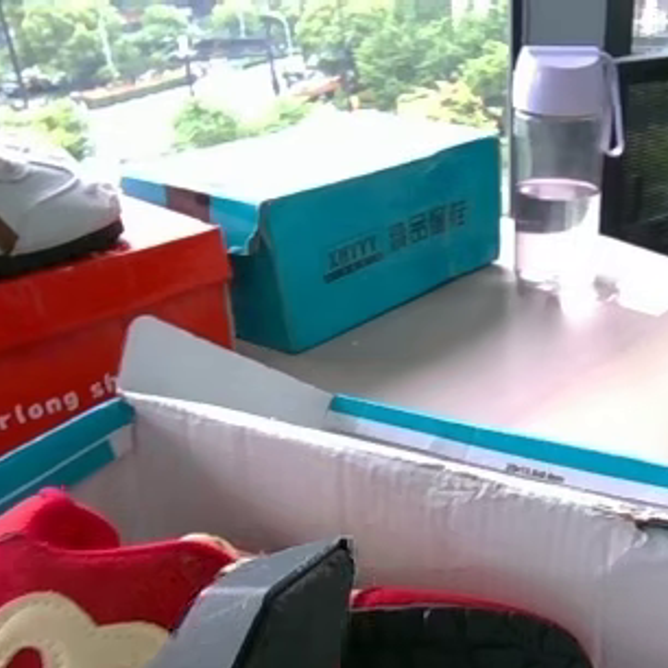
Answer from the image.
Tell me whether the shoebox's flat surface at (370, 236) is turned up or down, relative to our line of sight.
down
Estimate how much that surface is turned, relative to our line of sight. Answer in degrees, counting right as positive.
49
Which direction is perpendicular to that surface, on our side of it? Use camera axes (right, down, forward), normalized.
x=0.73, y=0.20, z=-0.65
